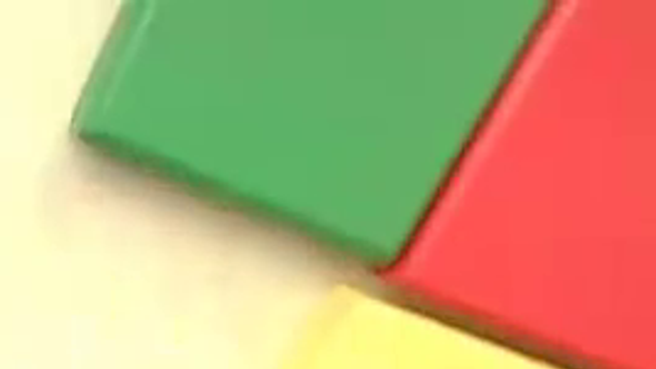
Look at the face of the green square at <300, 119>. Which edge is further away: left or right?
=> Right
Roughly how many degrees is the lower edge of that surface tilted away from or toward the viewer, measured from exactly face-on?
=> Away by 8°
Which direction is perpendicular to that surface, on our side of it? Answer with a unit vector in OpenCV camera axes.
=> (0.34, 0.17, -0.92)
